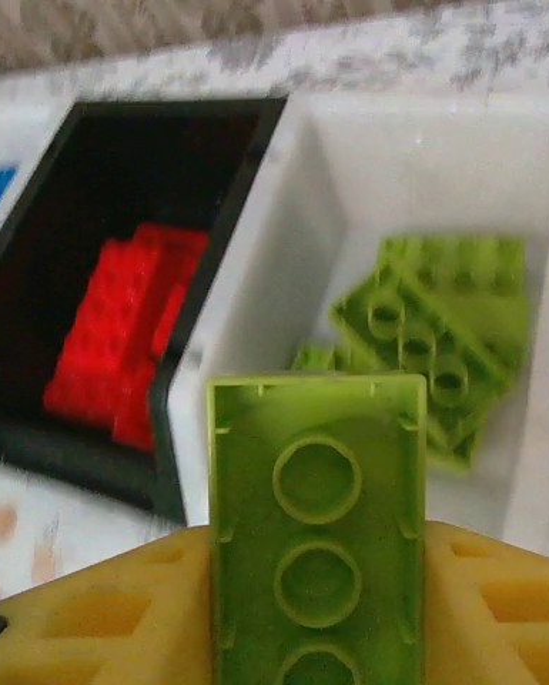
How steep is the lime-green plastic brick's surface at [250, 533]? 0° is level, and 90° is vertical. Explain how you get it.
Normal (right, down, forward): (-0.06, -0.03, -1.00)
Up: (-0.34, -0.42, -0.84)
Result: 29°

